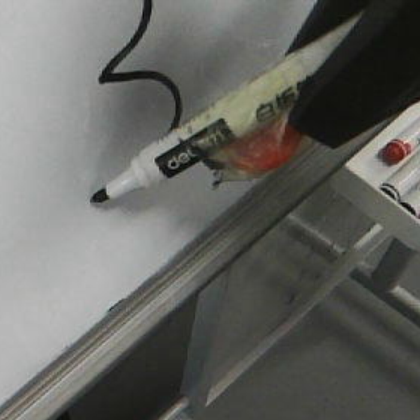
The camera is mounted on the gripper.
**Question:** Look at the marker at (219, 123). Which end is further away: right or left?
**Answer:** the left end

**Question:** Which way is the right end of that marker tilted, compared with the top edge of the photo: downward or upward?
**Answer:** up

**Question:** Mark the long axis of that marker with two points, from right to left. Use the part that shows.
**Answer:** (363, 29) and (95, 205)

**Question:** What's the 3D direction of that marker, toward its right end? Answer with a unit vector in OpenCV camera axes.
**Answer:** x=0.81, y=-0.47, z=-0.35

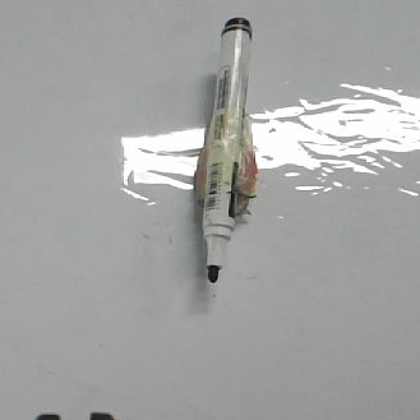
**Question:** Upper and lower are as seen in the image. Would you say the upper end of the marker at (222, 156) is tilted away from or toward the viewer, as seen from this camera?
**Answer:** away

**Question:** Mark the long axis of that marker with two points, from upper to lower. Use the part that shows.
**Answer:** (236, 18) and (210, 282)

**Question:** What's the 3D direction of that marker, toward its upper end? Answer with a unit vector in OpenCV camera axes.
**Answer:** x=0.08, y=-0.92, z=0.38

